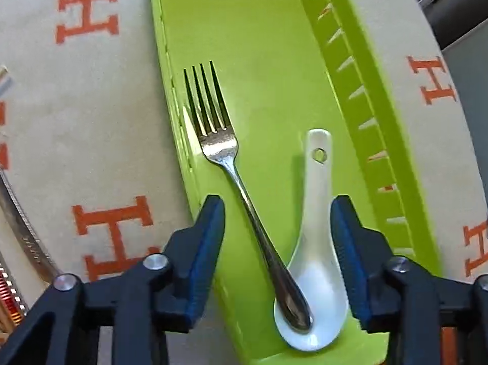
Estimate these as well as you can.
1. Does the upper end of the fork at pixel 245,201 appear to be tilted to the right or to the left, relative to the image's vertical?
To the left.
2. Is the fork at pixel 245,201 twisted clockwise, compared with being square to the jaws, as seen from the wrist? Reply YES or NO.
NO
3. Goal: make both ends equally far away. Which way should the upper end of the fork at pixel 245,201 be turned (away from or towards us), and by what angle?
Turn it 2 degrees towards us.
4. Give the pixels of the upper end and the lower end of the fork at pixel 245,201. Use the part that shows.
191,66 and 306,331
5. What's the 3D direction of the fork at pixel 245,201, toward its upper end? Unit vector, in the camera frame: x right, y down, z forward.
x=-0.39, y=-0.92, z=0.09
